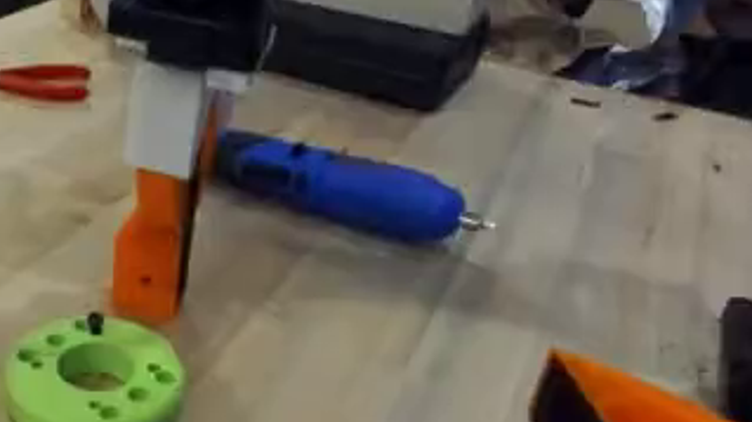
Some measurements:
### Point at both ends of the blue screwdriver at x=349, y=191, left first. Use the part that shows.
x=215, y=154 and x=492, y=230

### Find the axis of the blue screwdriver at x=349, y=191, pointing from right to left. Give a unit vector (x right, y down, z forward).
[-0.94, -0.29, 0.19]

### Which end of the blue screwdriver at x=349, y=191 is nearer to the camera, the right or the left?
right

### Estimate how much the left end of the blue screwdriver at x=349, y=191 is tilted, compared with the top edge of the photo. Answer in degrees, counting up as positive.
15

